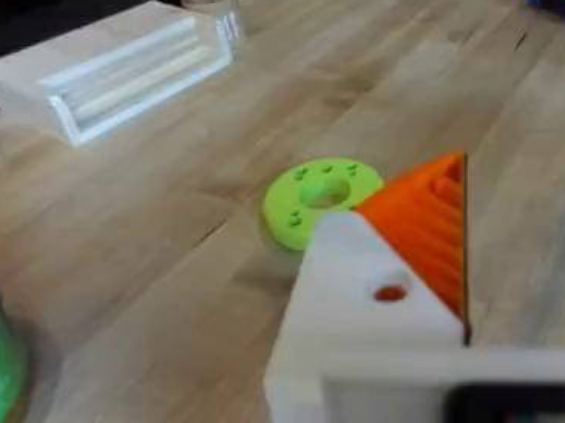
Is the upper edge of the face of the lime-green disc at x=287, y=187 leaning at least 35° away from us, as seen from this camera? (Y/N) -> Y
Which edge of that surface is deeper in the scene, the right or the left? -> The left edge.
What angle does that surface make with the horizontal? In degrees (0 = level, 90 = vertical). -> 1°.
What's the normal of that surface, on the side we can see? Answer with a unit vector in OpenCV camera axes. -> x=-0.20, y=-0.73, z=-0.65
